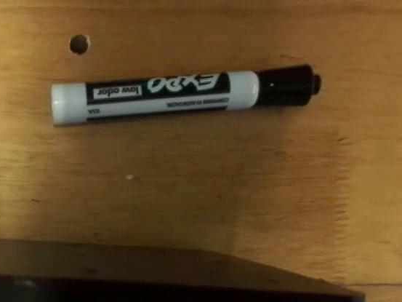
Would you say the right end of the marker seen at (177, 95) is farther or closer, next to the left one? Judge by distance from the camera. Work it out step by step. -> Ends: right (320, 83); left (51, 105)
Axis, left to right (right, down, forward): (0.96, -0.04, 0.27)
Result: farther
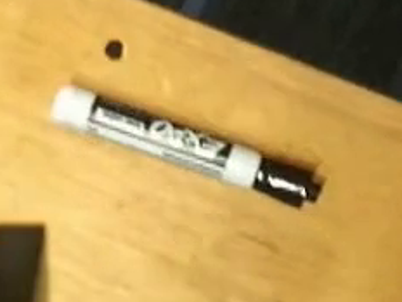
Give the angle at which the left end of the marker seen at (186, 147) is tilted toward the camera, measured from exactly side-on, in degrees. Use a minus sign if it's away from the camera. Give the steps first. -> Ends: left (54, 100); right (320, 193)
Axis, right to left (right, down, forward): (-0.94, -0.33, 0.04)
Result: -3
